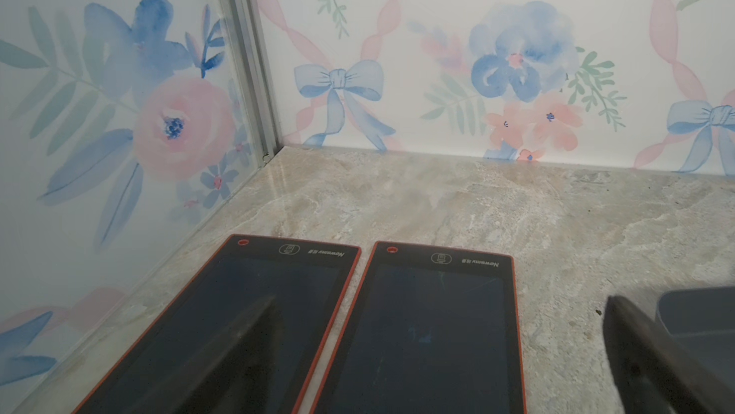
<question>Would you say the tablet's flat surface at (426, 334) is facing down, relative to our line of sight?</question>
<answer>No.</answer>
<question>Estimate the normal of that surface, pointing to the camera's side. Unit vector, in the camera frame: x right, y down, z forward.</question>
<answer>x=-0.11, y=-0.79, z=-0.61</answer>
